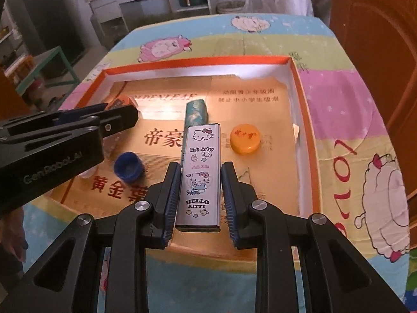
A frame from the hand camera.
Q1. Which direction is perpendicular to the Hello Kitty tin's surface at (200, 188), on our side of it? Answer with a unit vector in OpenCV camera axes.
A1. [-0.09, -0.54, -0.84]

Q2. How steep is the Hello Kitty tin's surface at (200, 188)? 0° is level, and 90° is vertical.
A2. 4 degrees.

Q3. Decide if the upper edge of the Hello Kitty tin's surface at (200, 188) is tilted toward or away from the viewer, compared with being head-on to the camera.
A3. Away from the viewer.

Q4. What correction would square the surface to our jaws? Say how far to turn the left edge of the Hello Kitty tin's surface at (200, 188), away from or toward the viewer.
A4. Turn it 7 degrees toward the viewer.

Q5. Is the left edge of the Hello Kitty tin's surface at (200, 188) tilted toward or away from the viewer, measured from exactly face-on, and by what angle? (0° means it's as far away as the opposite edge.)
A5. 8 degrees away from the viewer.

